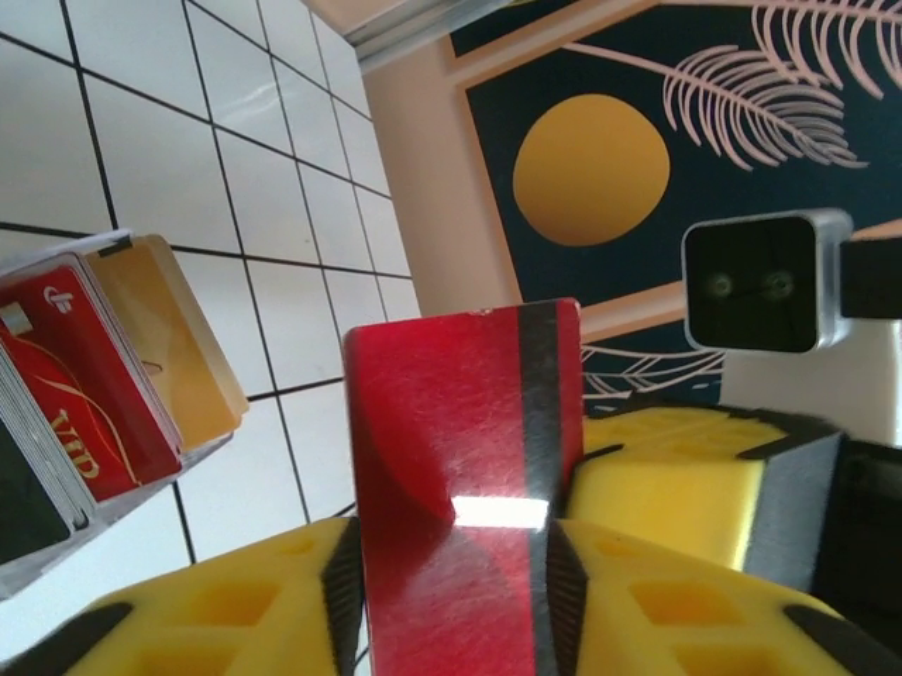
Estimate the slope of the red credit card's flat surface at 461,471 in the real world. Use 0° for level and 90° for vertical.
55 deg
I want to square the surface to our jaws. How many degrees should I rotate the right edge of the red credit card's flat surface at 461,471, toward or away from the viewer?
Turn it 17 deg toward the viewer
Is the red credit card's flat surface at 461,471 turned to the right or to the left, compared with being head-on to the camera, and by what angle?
18 deg right
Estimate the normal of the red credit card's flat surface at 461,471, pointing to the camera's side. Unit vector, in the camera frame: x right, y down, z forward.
(0.28, 0.03, -0.96)
